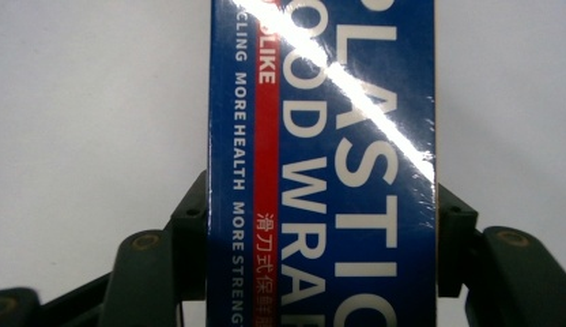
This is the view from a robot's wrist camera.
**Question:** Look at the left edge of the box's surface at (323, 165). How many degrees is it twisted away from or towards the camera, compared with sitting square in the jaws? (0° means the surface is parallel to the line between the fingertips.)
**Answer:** 0 degrees

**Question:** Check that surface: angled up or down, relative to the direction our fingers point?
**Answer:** up

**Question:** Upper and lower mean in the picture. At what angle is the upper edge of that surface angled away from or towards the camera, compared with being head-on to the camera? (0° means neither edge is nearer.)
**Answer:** 1 degree away

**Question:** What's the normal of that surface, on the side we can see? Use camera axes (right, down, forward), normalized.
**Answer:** (0.01, -0.02, -1.00)

